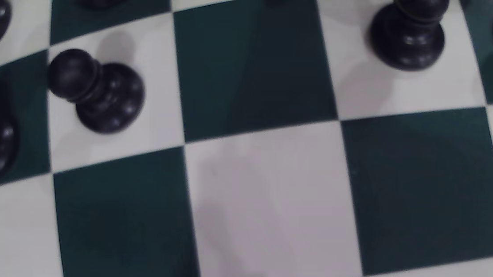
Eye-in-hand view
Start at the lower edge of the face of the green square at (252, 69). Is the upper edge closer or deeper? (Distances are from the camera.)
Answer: Deeper.
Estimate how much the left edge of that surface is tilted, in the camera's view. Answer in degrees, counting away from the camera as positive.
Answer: 8
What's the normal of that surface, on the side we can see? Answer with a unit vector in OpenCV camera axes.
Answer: x=-0.14, y=-0.20, z=-0.97
